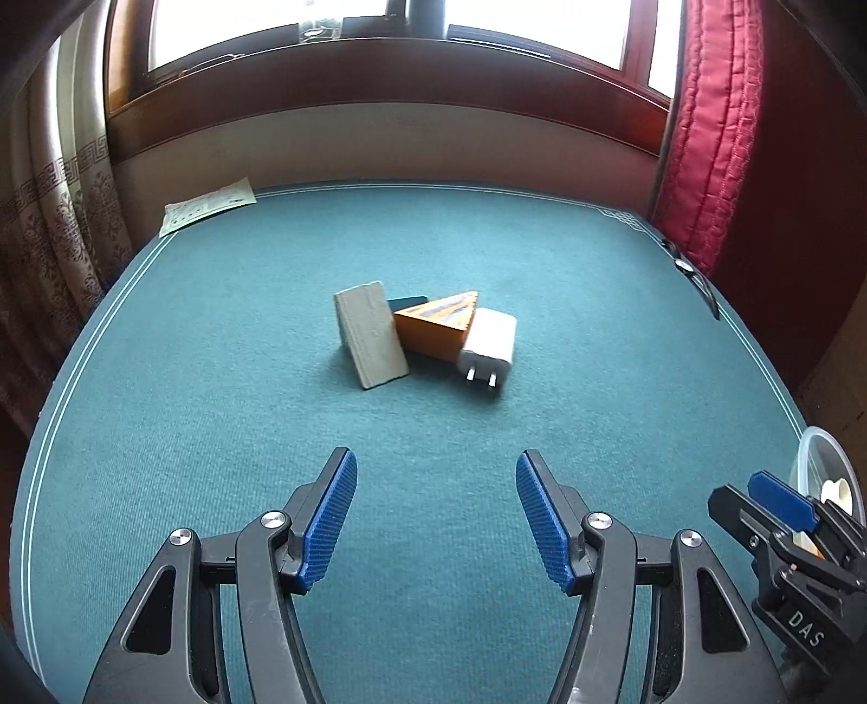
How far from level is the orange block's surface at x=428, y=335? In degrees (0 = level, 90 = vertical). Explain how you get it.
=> Normal (right, down, forward): (-0.26, 0.61, -0.75)
Up: (0.09, -0.68, -0.73)
Result: 84 degrees
